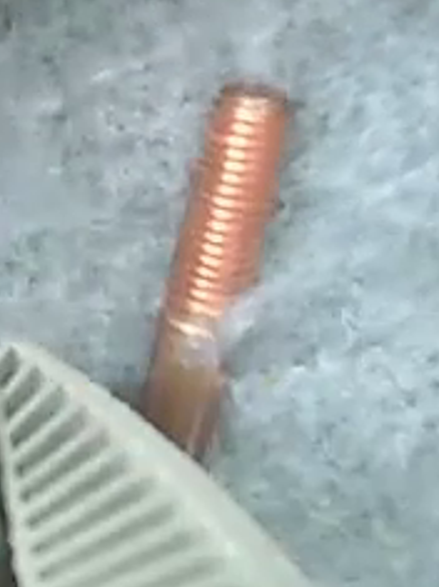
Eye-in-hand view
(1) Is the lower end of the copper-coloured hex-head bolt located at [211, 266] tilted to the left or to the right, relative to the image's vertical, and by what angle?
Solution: Left by 16 degrees.
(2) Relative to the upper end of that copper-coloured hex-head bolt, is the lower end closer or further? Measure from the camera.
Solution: Further.
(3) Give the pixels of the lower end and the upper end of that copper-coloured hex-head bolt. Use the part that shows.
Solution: [161, 446] and [261, 86]
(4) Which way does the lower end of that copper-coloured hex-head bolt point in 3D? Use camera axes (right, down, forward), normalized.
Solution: (-0.25, 0.87, 0.42)
